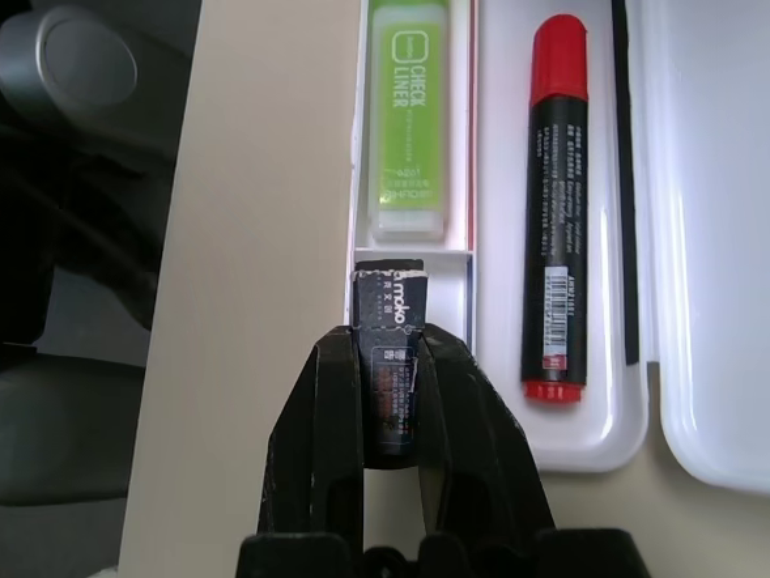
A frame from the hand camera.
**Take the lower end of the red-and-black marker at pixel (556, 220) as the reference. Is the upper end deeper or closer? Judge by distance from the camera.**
Deeper.

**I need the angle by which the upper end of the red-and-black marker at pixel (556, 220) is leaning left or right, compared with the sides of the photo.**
1° right.

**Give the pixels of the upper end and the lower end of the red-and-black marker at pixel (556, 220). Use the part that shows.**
(557, 16) and (553, 402)

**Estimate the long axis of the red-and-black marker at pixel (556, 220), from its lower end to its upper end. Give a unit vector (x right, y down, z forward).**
[0.06, -0.98, 0.19]

